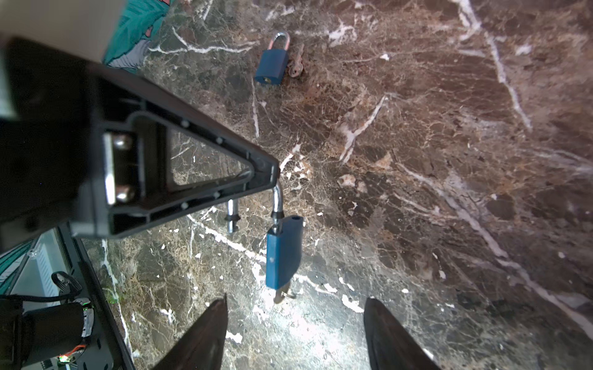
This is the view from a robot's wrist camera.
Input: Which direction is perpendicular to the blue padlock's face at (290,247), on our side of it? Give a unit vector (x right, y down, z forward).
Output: [0.89, 0.06, -0.46]
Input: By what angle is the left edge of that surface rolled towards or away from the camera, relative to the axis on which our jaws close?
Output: 61 degrees towards the camera
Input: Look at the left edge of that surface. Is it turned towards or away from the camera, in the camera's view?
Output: Towards the camera
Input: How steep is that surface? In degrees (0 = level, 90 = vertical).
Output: 88 degrees
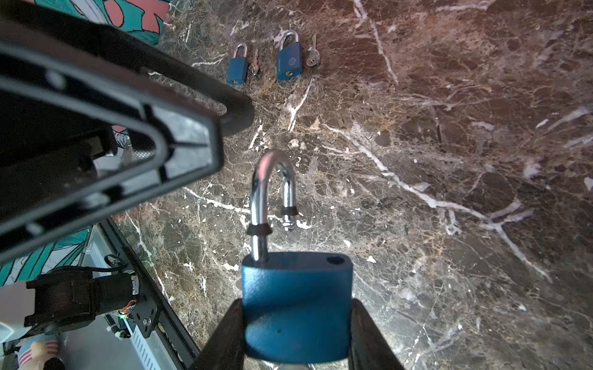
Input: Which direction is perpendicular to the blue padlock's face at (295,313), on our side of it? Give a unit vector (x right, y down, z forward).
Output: [-0.01, 0.10, -1.00]
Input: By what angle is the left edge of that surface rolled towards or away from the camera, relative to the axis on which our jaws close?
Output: 2 degrees away from the camera
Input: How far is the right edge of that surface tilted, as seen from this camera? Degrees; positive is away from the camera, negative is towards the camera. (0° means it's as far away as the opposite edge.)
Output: -1
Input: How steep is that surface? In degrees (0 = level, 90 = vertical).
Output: 32 degrees
